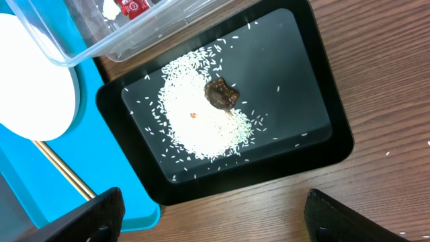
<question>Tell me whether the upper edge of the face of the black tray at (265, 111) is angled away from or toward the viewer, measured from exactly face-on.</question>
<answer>toward the viewer</answer>
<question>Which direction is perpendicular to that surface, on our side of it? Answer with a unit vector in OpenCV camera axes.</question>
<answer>(-0.21, 0.33, -0.92)</answer>
